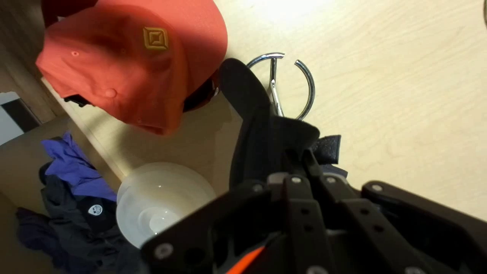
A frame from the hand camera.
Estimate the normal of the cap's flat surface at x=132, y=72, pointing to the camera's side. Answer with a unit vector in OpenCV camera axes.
x=0.05, y=0.15, z=-0.99
